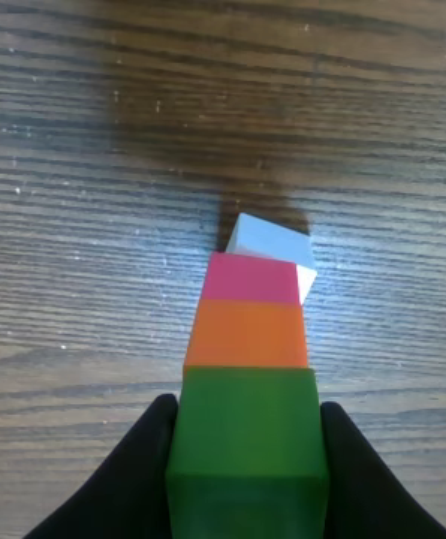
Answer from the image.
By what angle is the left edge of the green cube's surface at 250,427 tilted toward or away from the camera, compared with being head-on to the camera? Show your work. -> Normal (right, down, forward): [-0.01, -0.80, -0.60]
Result: Toward the camera by 2°.
